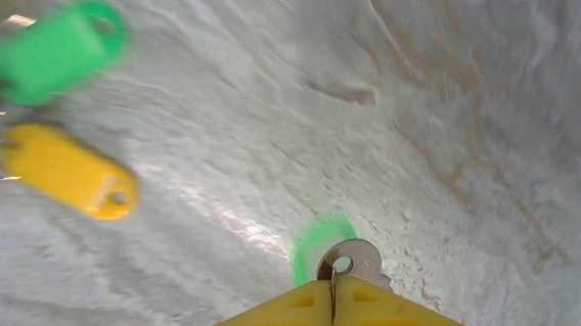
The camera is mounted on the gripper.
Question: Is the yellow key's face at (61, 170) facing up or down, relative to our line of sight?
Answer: Down.

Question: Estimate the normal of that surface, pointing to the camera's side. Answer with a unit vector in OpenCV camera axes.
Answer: (-0.02, 0.18, -0.98)

